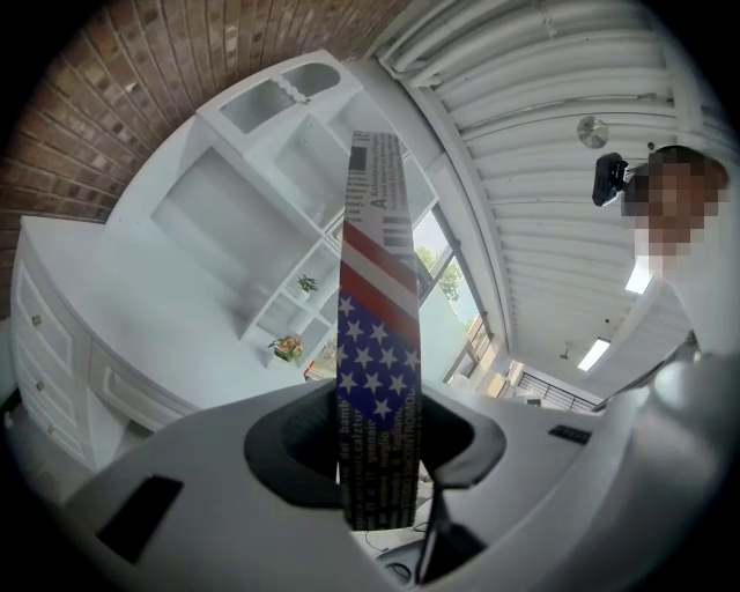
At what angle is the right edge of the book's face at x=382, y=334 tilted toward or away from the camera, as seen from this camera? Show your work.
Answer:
Normal (right, down, forward): x=0.01, y=-0.25, z=-0.97
Result: 4° away from the camera
